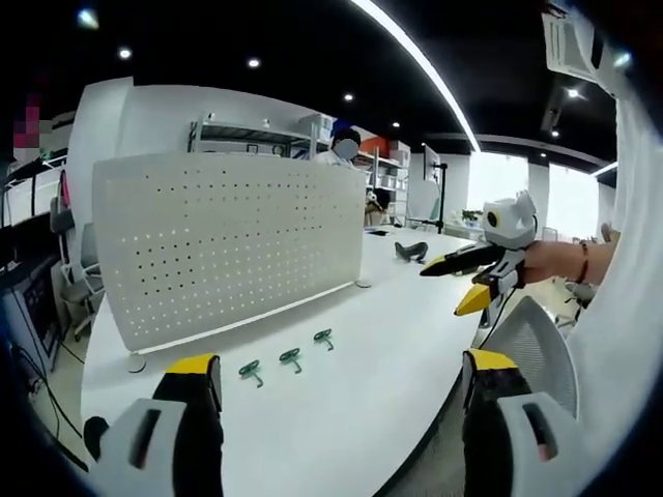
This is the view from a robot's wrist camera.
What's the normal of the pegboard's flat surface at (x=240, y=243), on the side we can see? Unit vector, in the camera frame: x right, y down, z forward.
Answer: (0.71, 0.20, -0.68)
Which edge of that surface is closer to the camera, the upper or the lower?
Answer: Upper
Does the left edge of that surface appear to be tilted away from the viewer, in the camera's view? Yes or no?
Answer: No
